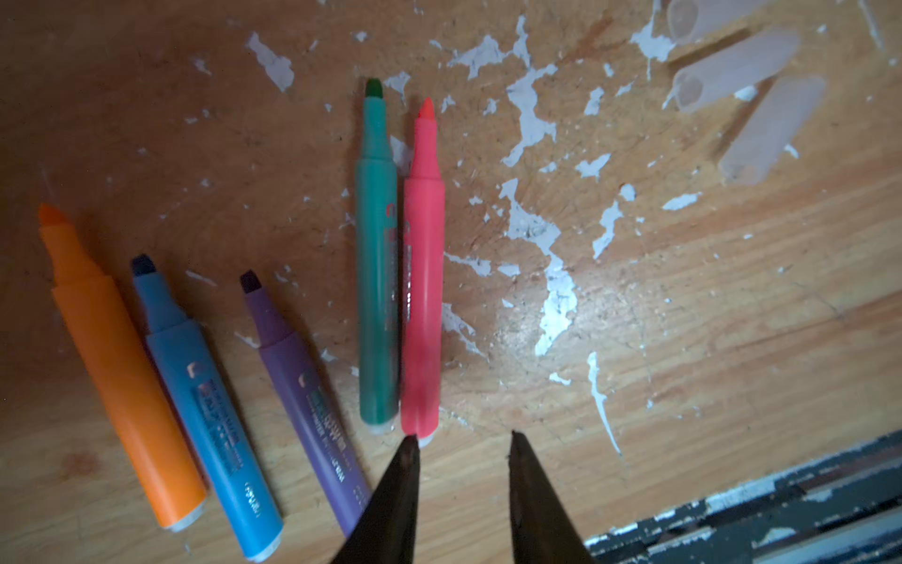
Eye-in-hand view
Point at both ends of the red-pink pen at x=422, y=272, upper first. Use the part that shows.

x=426, y=98 and x=419, y=446

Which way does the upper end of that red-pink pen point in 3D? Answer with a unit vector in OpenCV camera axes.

[0.03, -0.98, -0.19]

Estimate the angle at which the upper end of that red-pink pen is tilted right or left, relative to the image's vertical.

right by 1°

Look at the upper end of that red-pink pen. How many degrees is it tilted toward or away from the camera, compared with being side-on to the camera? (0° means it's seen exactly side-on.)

toward the camera by 12°

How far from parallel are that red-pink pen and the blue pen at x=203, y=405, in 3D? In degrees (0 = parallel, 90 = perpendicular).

19°

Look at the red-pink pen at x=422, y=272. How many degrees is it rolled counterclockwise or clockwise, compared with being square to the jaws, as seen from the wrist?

clockwise by 2°

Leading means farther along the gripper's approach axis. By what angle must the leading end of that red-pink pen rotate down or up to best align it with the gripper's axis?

turn it down by 72°

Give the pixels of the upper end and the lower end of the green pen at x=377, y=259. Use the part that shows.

x=375, y=78 and x=380, y=433

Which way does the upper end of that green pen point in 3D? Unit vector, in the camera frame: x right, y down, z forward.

[0.02, -0.98, -0.20]

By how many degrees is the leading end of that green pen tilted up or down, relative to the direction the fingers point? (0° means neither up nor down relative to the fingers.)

up by 73°

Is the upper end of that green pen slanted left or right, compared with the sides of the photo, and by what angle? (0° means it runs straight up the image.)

left by 1°

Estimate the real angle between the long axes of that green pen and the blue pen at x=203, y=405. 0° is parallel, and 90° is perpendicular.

18°

